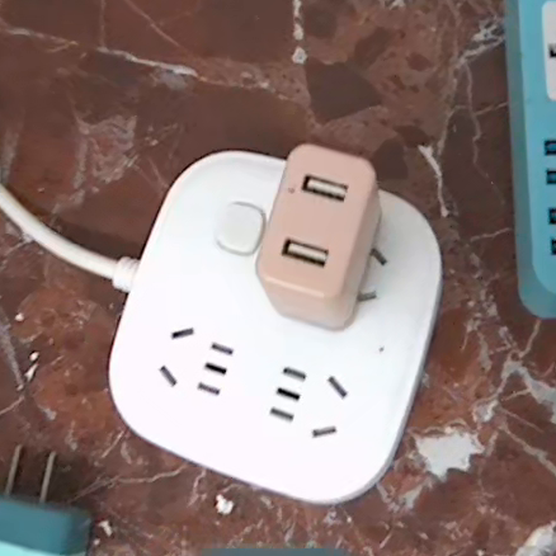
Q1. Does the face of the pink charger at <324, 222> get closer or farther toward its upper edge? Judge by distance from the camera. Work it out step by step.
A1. Normal (right, down, forward): (-0.15, -0.20, -0.97)
Result: farther

